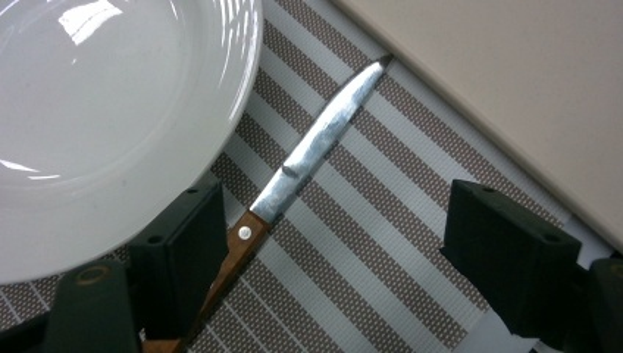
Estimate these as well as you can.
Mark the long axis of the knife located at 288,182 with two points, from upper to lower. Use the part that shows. 383,51 and 189,321
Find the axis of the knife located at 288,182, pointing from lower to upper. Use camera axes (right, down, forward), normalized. (0.56, -0.80, 0.20)
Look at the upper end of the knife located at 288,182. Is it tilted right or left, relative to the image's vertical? Right.
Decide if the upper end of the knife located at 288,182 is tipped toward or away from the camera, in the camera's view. Away.
